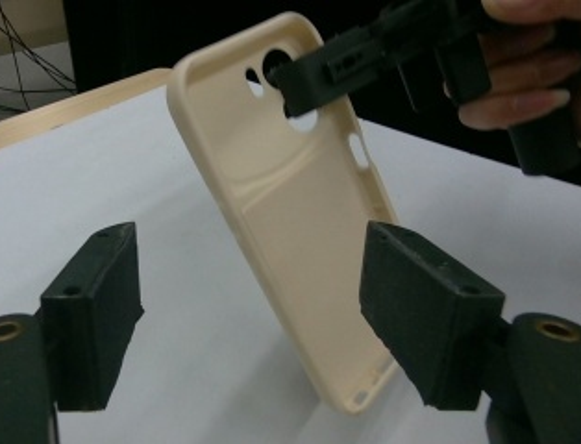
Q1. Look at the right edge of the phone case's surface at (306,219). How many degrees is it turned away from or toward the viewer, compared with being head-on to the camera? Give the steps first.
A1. Normal (right, down, forward): (0.66, 0.00, -0.75)
Result: 44° away

